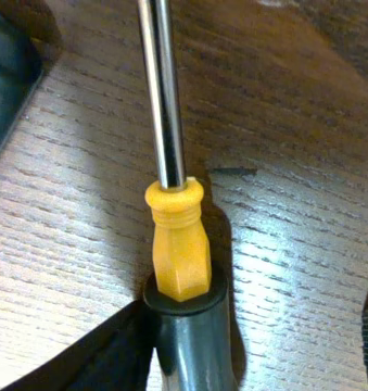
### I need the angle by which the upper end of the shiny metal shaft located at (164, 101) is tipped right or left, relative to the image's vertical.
7 deg left

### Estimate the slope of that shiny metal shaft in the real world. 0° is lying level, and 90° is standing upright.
10 deg

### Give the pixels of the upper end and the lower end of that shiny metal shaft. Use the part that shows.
(153, 0) and (174, 190)

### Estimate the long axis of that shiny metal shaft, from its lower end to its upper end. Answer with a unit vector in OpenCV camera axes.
x=-0.10, y=-0.93, z=-0.35

